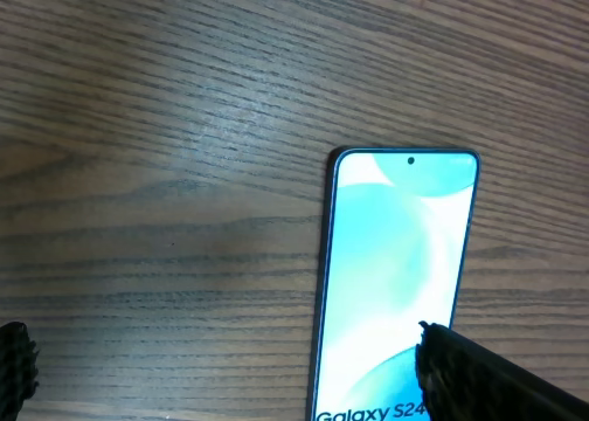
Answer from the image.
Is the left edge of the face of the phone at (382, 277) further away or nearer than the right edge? nearer
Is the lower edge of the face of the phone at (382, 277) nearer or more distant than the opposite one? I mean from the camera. more distant
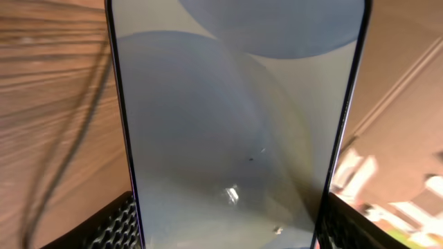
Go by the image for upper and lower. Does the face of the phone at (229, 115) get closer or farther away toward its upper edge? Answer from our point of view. closer
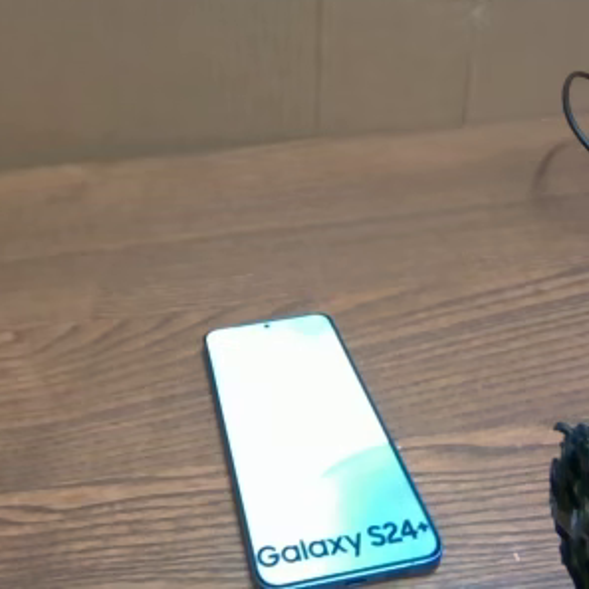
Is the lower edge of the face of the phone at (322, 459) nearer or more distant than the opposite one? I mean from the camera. nearer
